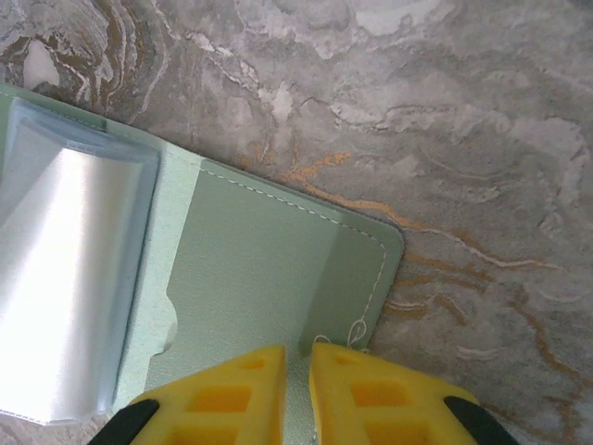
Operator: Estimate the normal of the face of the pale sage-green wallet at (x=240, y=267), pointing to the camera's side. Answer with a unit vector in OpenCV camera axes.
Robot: x=-0.36, y=0.06, z=-0.93
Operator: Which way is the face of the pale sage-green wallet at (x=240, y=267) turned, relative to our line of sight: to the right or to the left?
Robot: to the left
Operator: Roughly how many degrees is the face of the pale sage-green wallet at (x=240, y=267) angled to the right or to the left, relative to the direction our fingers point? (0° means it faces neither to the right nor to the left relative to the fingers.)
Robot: to the left by 22°
